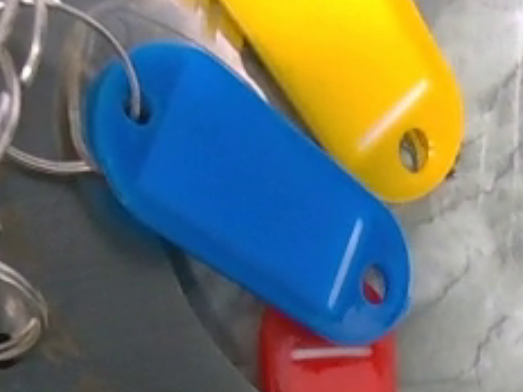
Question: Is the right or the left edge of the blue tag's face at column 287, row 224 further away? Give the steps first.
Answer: Normal (right, down, forward): x=0.59, y=-0.12, z=-0.80
Result: the right edge

